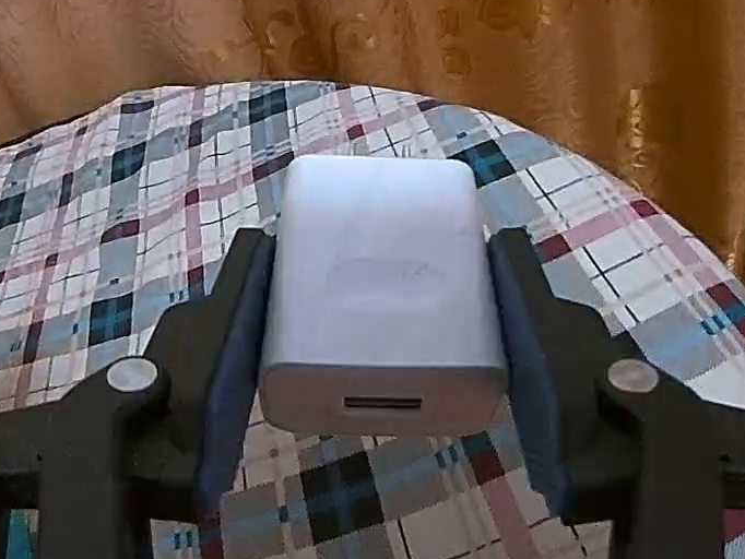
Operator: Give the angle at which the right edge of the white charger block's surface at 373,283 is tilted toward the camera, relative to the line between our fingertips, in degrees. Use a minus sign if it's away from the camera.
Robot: -2
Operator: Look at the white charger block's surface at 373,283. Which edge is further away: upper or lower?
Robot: upper
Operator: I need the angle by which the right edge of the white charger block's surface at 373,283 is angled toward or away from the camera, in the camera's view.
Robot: away by 2 degrees
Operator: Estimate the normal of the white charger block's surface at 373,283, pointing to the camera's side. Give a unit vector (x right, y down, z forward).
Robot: x=0.03, y=-0.63, z=-0.77
